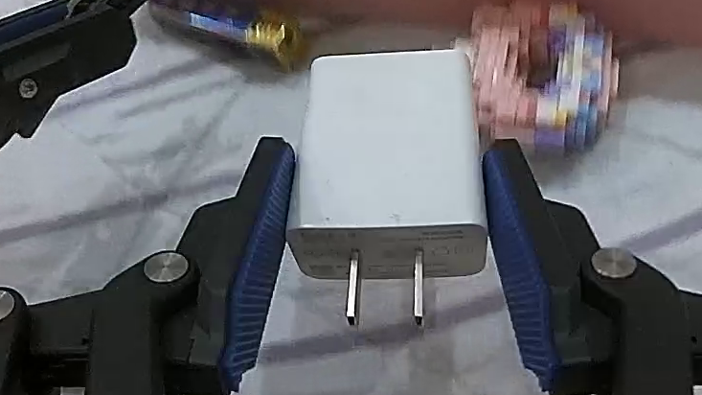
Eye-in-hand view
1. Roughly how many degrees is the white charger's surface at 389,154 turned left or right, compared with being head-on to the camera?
left by 8°
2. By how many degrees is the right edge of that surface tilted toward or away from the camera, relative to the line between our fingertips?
toward the camera by 7°
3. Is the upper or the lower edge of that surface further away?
the upper edge
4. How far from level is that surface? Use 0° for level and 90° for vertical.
16°
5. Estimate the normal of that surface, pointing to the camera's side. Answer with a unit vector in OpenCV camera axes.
x=-0.16, y=-0.55, z=-0.82
